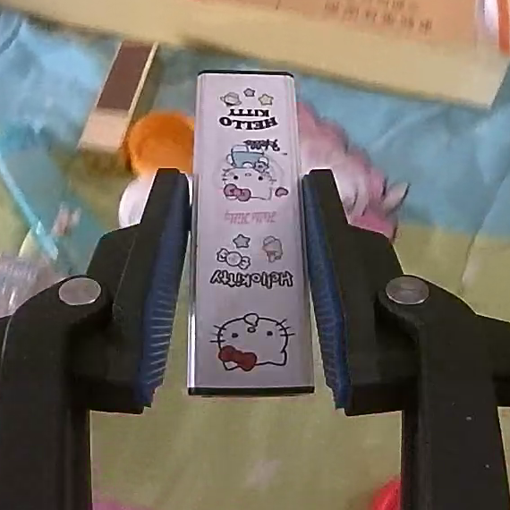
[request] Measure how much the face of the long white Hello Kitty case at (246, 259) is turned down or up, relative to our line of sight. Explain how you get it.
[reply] Normal (right, down, forward): x=0.00, y=-0.31, z=-0.95
Result: 17° up.
